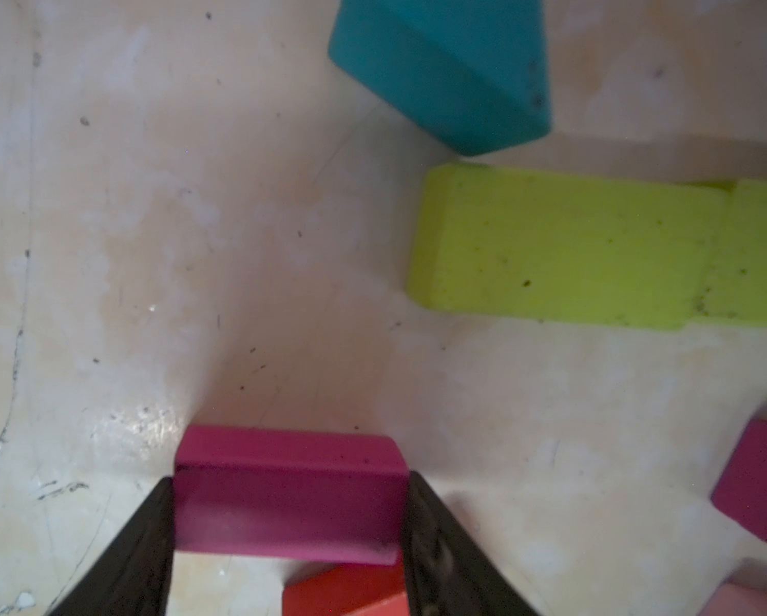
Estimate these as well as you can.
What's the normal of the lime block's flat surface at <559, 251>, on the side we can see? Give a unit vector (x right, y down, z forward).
x=0.29, y=0.24, z=-0.93
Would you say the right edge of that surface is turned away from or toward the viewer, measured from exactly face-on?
away
